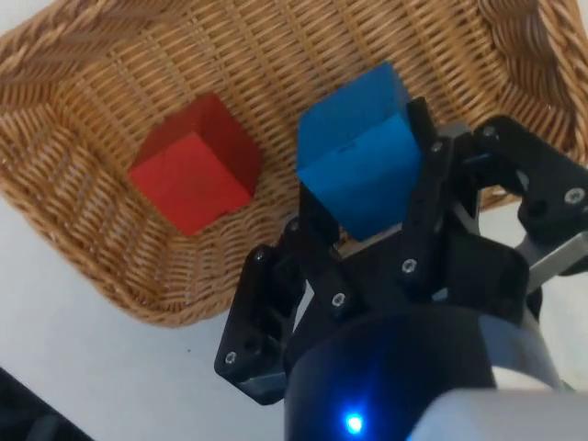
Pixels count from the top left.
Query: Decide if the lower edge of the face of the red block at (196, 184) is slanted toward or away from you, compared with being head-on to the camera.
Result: away
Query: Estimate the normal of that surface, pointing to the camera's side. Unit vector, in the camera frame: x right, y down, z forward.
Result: [-0.07, 0.58, -0.81]
